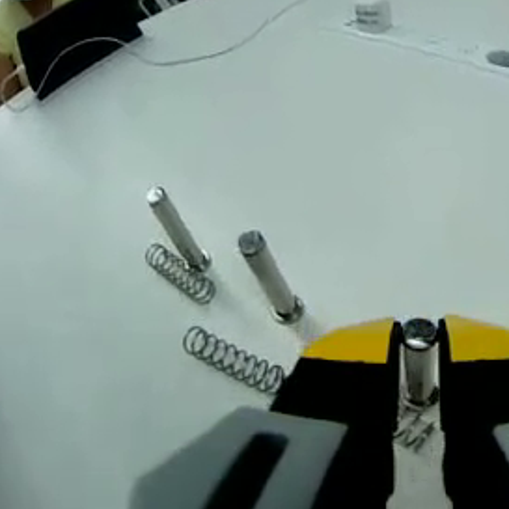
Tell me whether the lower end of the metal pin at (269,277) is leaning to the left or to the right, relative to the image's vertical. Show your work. Ends: lower (295,321); upper (245,232)
Result: right
